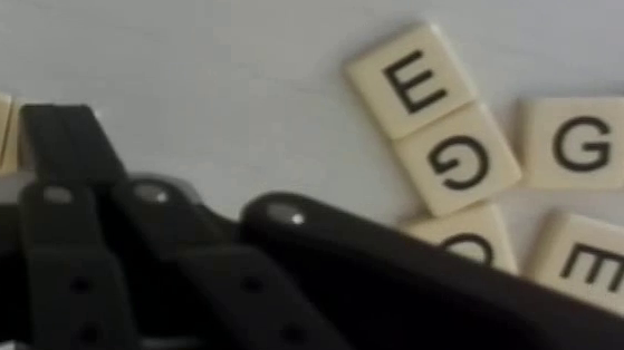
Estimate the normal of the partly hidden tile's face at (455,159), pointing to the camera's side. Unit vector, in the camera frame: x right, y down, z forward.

[0.21, 0.28, -0.94]

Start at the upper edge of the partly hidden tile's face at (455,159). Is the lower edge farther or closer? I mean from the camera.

farther

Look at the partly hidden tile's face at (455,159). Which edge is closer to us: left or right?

left

